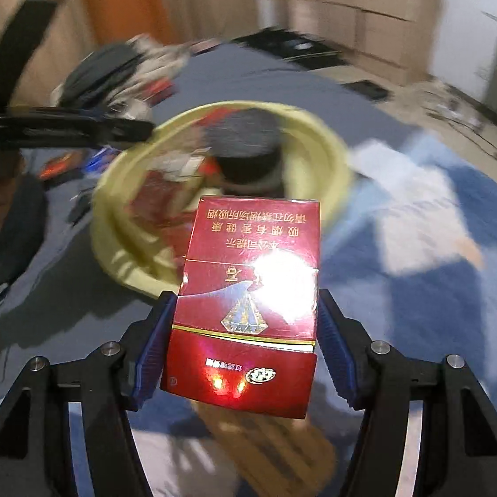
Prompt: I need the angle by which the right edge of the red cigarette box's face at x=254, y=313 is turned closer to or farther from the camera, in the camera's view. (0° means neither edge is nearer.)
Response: 5 deg closer

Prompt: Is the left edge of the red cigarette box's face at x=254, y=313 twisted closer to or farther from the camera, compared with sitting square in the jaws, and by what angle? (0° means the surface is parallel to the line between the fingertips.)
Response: 8 deg farther

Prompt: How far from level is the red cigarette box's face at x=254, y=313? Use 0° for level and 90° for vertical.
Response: 11 deg

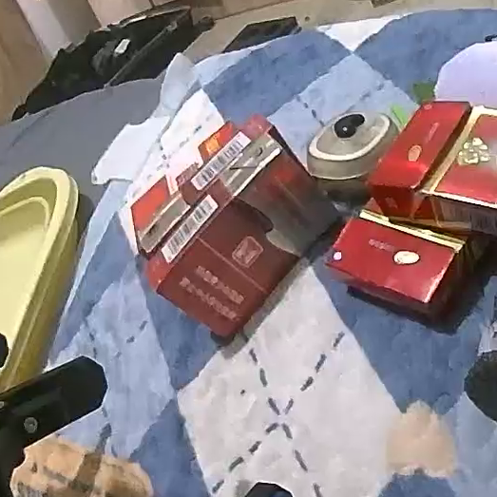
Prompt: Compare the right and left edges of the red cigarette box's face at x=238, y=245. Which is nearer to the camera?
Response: left

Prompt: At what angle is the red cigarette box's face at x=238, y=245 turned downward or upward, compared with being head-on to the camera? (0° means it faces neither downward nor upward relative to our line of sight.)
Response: 25 deg down

